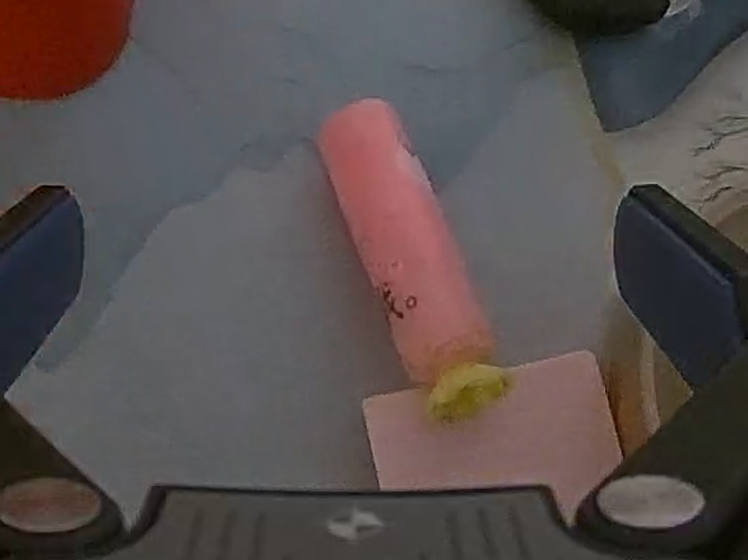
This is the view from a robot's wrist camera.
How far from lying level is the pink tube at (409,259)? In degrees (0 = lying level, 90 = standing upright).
8 deg.
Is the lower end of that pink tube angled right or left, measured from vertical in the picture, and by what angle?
21 deg right.
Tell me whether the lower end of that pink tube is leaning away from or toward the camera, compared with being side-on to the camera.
Toward.
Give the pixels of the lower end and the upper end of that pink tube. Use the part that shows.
(469,413) and (350,104)
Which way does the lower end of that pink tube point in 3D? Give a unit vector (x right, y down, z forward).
[0.31, 0.87, -0.37]
